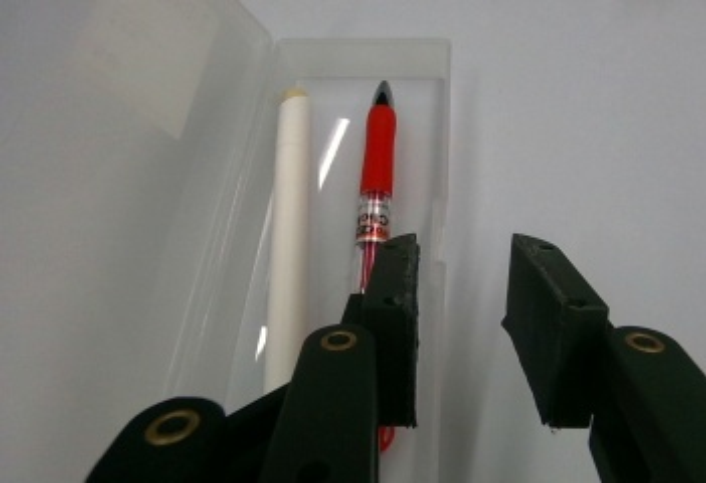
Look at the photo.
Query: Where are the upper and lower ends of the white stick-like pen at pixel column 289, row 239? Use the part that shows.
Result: column 296, row 88 and column 283, row 390
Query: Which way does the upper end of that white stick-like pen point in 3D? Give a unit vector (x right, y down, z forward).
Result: x=-0.02, y=-0.91, z=0.40
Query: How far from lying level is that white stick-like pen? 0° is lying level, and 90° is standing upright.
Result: 1°
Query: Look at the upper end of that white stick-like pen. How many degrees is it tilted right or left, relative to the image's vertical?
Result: right by 3°
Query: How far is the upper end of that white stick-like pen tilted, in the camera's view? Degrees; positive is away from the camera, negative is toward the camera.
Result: 27
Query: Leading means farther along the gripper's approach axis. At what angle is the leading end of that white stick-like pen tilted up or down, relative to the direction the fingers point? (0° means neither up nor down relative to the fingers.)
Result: up by 49°
